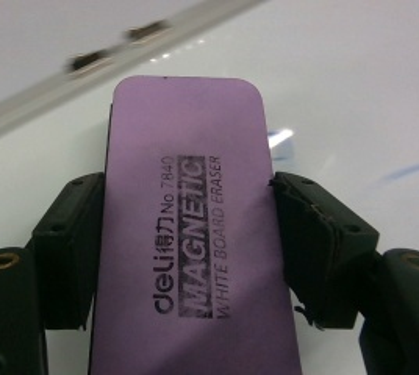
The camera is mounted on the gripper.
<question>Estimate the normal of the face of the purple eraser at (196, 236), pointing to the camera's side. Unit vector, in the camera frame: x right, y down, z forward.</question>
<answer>x=0.17, y=-0.42, z=-0.89</answer>
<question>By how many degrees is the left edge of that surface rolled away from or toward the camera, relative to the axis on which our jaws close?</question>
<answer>toward the camera by 2°</answer>
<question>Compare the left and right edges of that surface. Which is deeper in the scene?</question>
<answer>the right edge</answer>
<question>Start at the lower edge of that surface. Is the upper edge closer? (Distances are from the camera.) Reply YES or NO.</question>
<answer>NO</answer>
